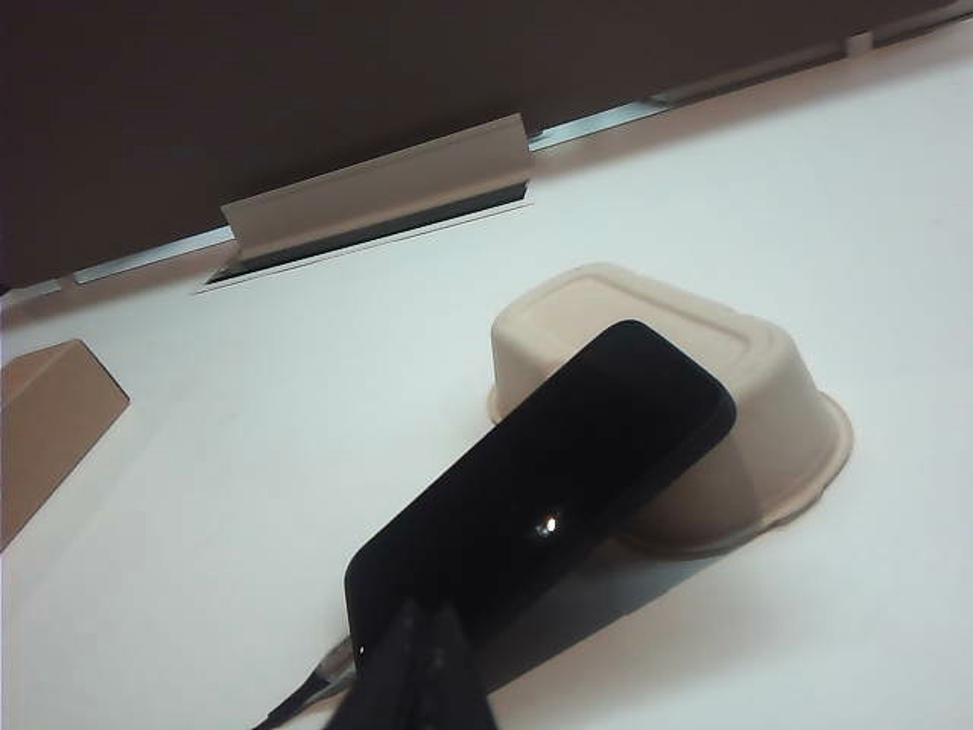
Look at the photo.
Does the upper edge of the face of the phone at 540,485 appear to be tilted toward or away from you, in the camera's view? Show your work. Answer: Normal (right, down, forward): (-0.58, -0.61, -0.54)
Result: away
